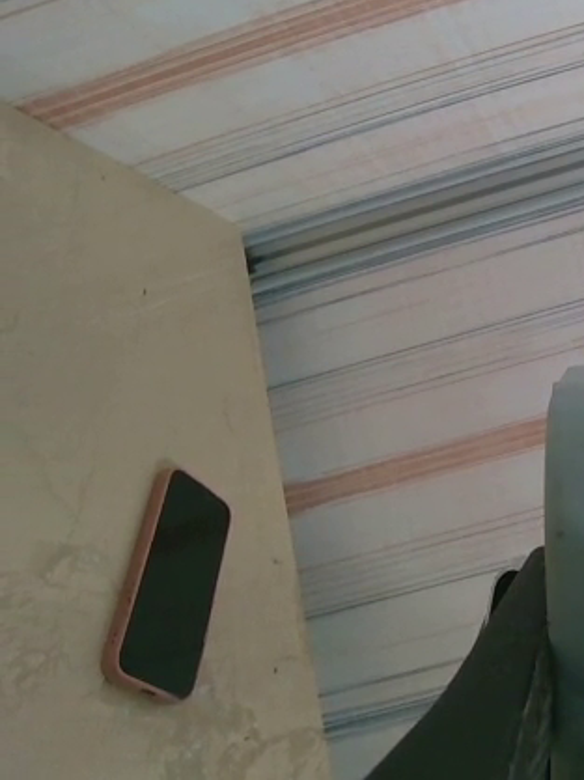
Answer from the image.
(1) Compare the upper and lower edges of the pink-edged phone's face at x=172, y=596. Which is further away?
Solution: upper
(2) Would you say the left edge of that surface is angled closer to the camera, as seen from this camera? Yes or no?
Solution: yes
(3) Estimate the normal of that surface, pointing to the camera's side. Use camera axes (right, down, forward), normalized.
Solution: (0.84, -0.26, -0.47)
